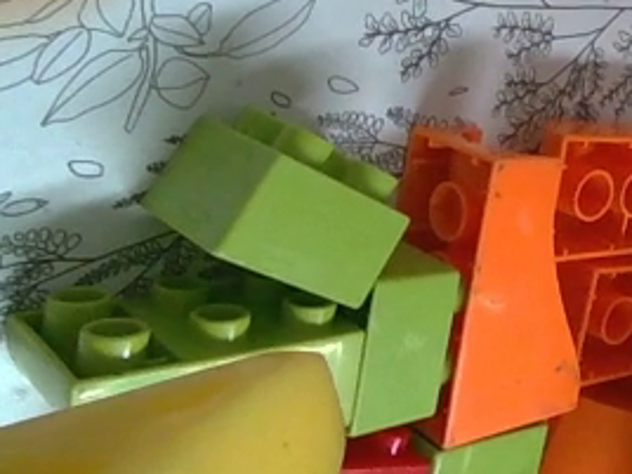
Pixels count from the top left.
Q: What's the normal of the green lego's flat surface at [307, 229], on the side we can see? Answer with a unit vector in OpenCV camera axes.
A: x=0.46, y=0.30, z=-0.83
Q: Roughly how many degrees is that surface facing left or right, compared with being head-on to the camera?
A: 29° right.
